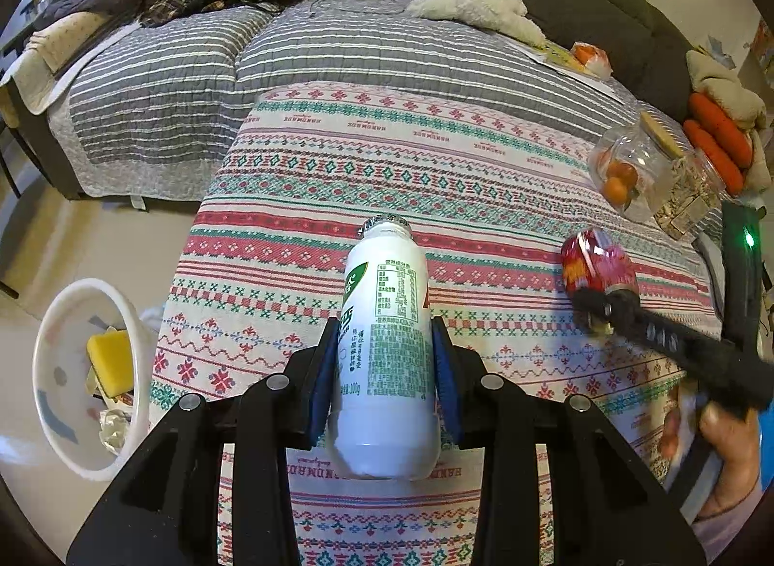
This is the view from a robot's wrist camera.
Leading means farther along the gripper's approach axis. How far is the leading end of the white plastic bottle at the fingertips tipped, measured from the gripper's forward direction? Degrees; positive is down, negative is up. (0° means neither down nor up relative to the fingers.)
-34
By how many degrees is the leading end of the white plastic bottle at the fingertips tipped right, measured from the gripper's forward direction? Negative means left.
1
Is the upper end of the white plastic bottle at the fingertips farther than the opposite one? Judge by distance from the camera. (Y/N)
Y
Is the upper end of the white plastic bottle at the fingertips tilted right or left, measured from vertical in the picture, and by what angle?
1° right
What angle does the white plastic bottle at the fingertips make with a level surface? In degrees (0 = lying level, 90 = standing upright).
10°
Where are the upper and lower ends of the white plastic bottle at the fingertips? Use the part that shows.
(386, 215) and (383, 479)
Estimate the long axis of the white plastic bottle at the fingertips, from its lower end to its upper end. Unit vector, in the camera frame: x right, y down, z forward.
x=0.01, y=-0.82, z=0.57
